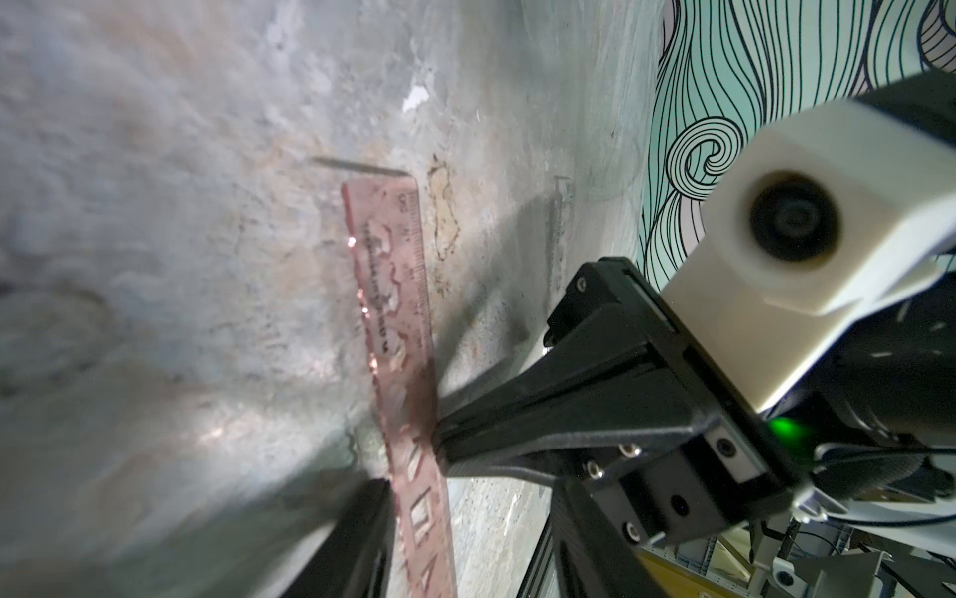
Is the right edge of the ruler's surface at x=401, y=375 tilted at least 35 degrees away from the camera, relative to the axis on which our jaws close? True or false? True.
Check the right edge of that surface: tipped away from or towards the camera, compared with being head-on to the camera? Away.
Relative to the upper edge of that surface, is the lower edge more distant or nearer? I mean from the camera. More distant.
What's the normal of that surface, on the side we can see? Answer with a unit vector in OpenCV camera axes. x=0.86, y=0.14, z=-0.50
